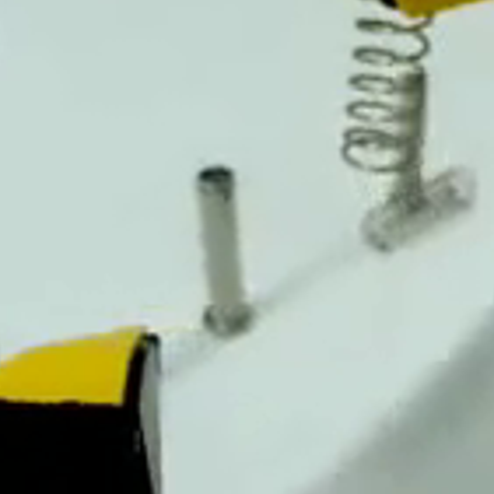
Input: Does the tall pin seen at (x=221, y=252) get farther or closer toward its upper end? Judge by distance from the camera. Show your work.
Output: Ends: upper (x=214, y=166); lower (x=231, y=337)
Axis, lower to upper (right, down, forward): x=-0.05, y=-0.80, z=-0.60
Result: Closer
